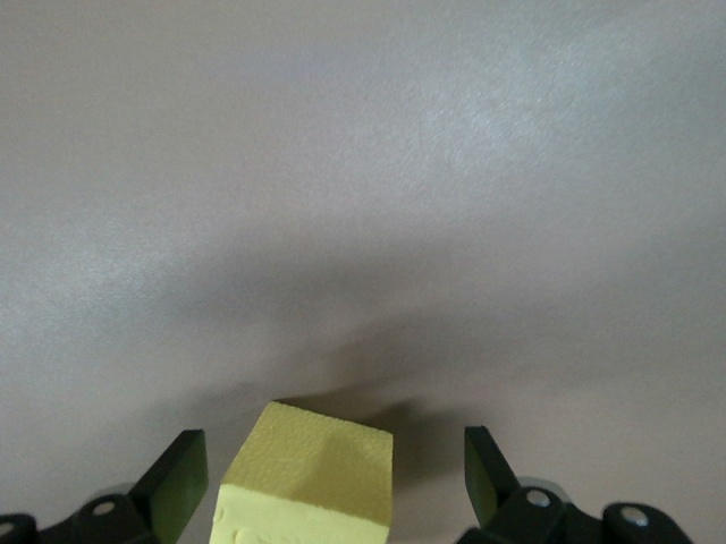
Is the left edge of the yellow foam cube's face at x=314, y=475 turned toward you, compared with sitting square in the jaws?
yes

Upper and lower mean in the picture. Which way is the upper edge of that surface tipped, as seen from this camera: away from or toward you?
away from me

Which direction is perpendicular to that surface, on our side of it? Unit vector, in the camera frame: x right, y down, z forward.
x=0.22, y=-0.93, z=-0.28

